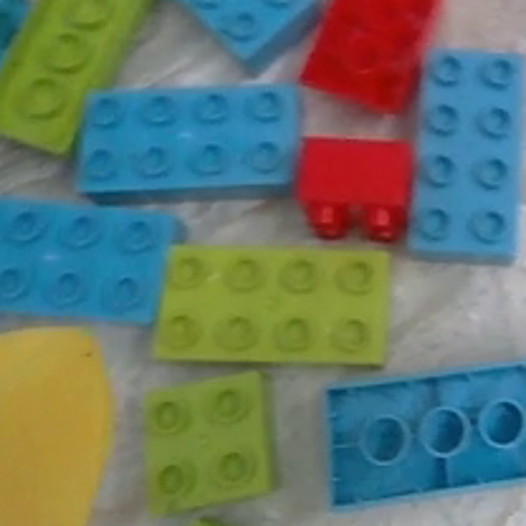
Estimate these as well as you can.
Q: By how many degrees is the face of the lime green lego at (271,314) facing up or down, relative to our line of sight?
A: 8 deg up
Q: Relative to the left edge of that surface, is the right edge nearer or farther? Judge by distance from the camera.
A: nearer
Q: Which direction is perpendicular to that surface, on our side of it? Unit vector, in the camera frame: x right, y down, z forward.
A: (-0.20, -0.19, -0.96)
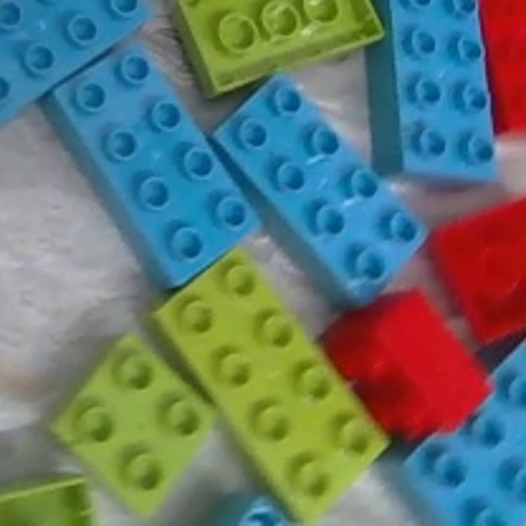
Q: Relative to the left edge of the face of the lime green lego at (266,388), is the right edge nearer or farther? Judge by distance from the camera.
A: farther
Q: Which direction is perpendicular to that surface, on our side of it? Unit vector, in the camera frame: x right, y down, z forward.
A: (0.40, -0.13, -0.90)
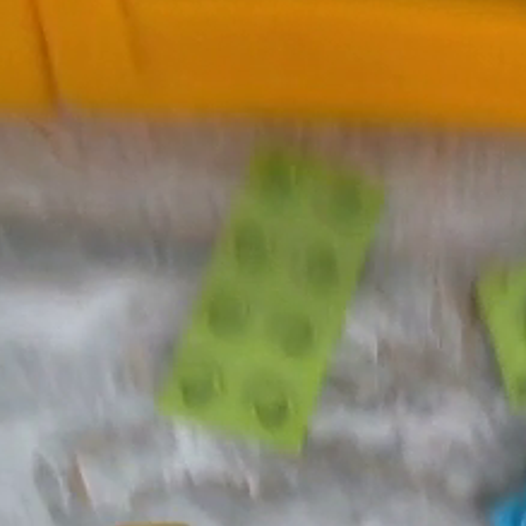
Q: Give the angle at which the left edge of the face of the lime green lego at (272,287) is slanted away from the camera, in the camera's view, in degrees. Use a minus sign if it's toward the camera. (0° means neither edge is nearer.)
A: 2
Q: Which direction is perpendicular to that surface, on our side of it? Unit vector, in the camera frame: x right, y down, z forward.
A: (-0.04, -0.19, -0.98)
